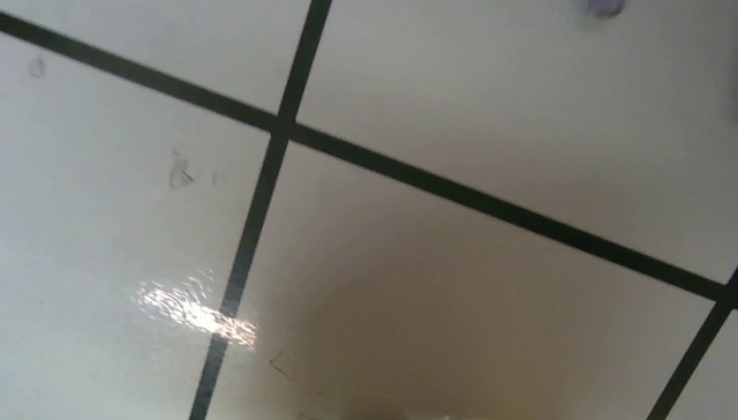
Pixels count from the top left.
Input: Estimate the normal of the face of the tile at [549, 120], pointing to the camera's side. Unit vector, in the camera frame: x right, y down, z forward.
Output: (-0.06, 0.10, -0.99)
